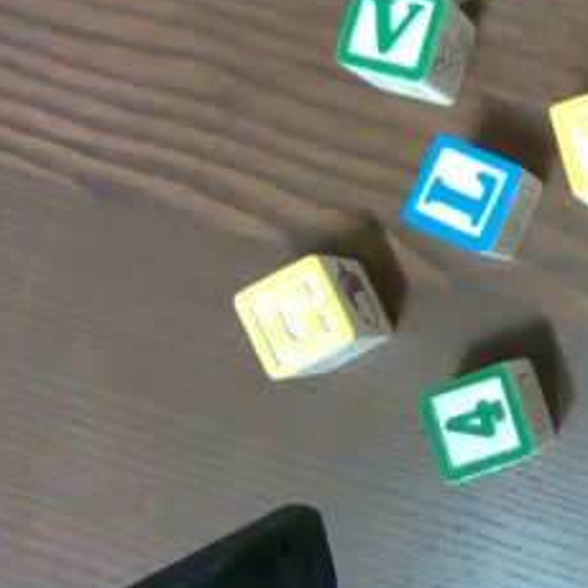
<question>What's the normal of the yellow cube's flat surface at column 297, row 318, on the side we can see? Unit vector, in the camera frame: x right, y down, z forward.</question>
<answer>x=-0.47, y=-0.04, z=-0.88</answer>
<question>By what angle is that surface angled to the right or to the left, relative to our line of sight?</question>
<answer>Left by 28 deg.</answer>
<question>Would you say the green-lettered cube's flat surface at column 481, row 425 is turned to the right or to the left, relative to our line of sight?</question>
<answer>Left.</answer>
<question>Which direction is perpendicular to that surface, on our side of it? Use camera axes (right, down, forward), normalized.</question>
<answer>x=-0.48, y=-0.03, z=-0.88</answer>
